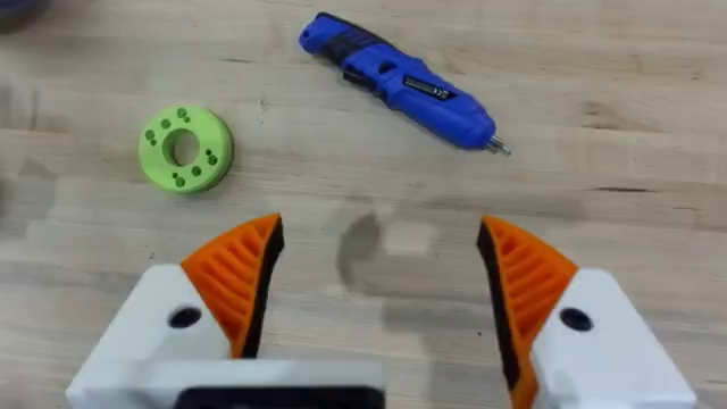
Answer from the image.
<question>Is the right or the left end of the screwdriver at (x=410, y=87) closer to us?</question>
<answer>Right.</answer>
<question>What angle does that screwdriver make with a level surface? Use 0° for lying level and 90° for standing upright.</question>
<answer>3°.</answer>
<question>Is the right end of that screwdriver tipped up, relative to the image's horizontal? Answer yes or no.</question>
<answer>No.</answer>
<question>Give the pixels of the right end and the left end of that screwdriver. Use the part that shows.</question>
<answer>(x=509, y=153) and (x=307, y=19)</answer>
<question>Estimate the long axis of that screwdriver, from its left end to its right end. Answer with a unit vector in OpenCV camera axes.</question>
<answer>x=0.80, y=0.58, z=-0.13</answer>
